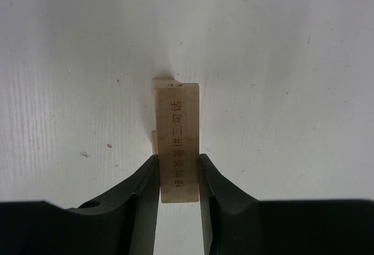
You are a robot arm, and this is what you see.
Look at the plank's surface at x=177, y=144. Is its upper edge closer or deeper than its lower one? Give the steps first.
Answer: Normal (right, down, forward): [0.03, 0.26, -0.96]
Result: closer
